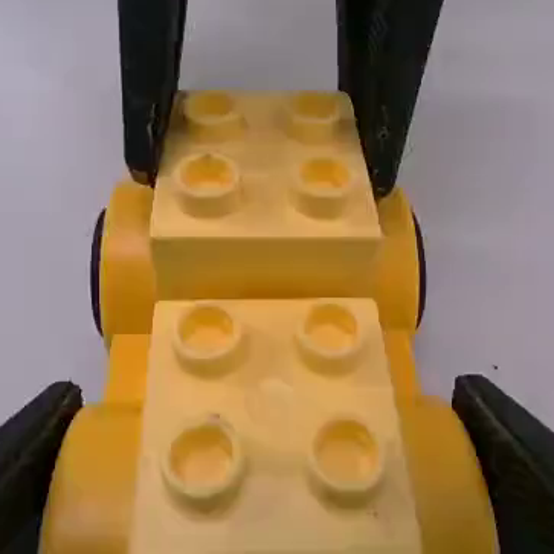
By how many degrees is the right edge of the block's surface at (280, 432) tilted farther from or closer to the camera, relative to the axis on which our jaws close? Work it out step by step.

Normal (right, down, forward): x=0.03, y=-0.60, z=-0.80
Line between the fingertips: x=1.00, y=-0.01, z=0.00
Result: Farther by 2°.

